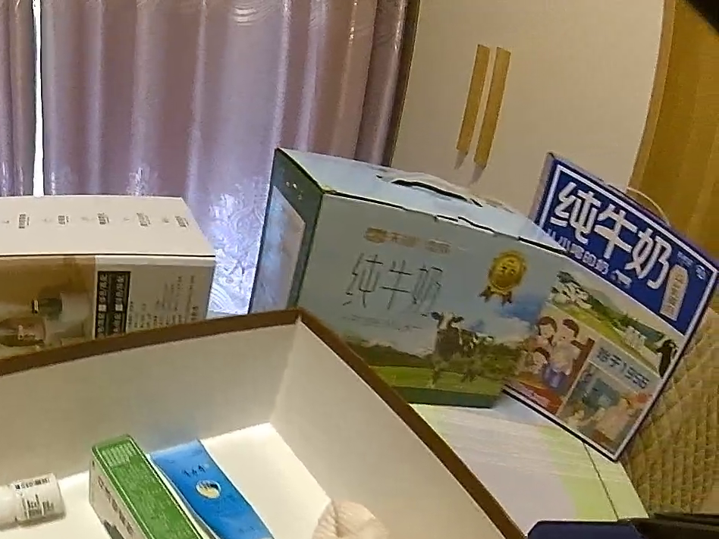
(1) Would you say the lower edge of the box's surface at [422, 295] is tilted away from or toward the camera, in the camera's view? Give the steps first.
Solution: Normal (right, down, forward): x=0.37, y=0.47, z=-0.80
Result: away from the camera
